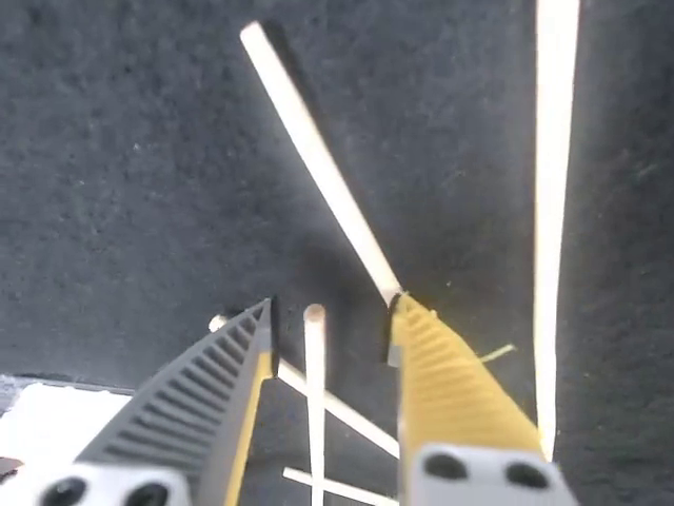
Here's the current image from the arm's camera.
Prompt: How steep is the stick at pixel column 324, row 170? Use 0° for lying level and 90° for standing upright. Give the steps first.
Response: Ends: upper column 246, row 26; lower column 395, row 301
Axis, lower to upper (right, down, forward): (-0.42, -0.70, -0.58)
Up: (-0.12, 0.68, -0.73)
Result: 0 degrees

